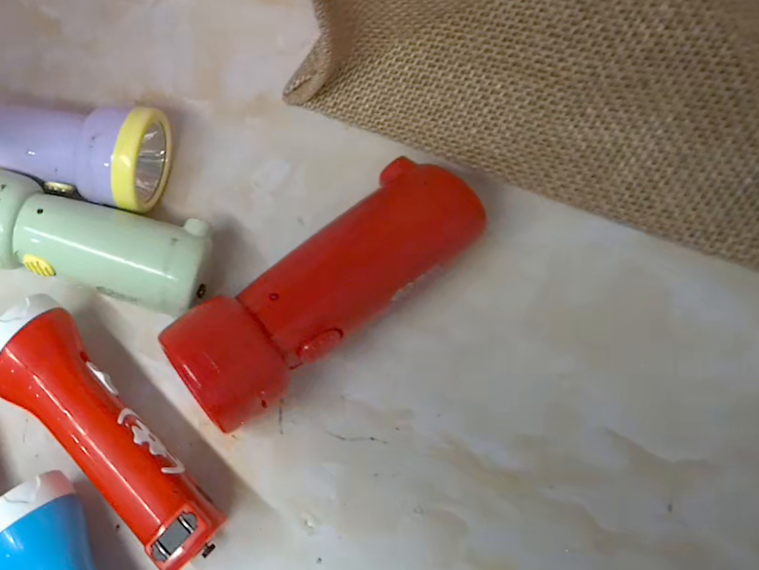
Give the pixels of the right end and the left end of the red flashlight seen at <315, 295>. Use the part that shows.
<463, 181> and <189, 391>
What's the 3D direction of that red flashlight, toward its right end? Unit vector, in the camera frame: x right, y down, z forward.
(0.71, -0.59, 0.38)
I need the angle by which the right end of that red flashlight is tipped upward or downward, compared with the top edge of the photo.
upward by 37°
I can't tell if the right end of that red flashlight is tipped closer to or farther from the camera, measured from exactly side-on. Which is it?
farther from the camera
